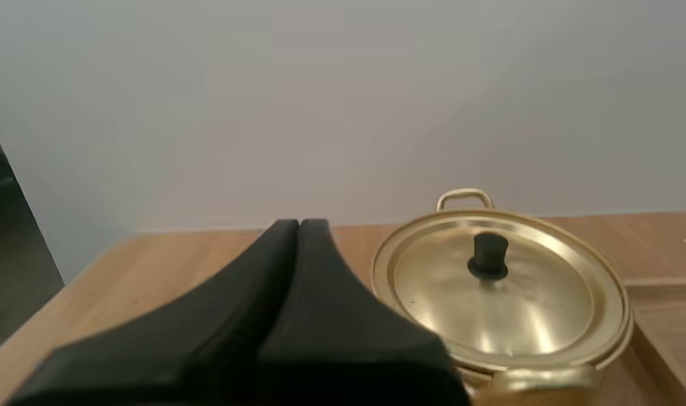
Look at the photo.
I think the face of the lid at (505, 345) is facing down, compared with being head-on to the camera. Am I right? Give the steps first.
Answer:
Normal (right, down, forward): [-0.08, -0.88, -0.46]
Result: no
